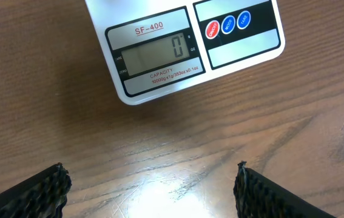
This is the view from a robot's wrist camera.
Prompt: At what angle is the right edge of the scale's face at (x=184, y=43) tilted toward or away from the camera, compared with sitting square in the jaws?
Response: Away from the camera by 8 degrees

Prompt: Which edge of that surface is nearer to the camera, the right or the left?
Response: The left edge

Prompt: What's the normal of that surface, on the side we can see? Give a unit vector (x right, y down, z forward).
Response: x=0.23, y=0.08, z=-0.97

